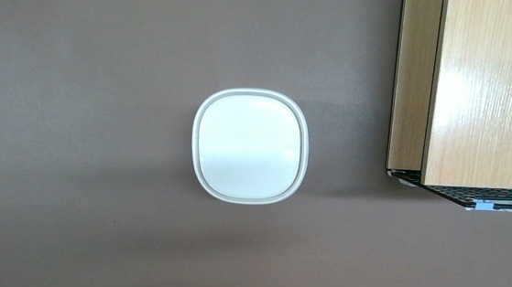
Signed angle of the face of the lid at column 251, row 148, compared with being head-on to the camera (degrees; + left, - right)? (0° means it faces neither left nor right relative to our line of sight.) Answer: 4
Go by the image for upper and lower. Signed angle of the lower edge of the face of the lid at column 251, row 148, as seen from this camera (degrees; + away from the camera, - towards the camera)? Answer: 2
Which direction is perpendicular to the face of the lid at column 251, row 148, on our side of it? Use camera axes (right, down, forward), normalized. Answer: (-0.06, 0.02, -1.00)
